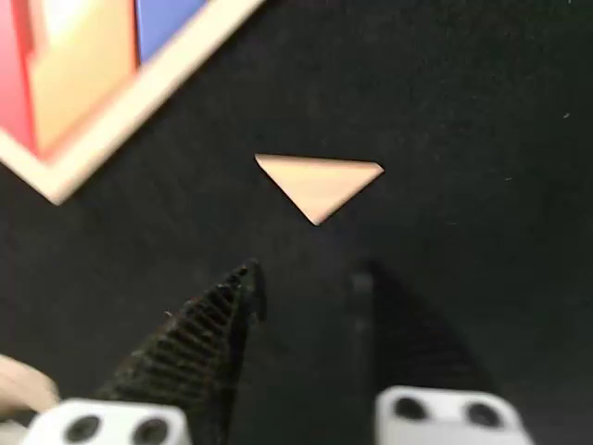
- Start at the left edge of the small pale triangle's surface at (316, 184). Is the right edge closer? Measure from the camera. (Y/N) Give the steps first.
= Normal (right, down, forward): x=0.13, y=0.40, z=-0.91
Result: N
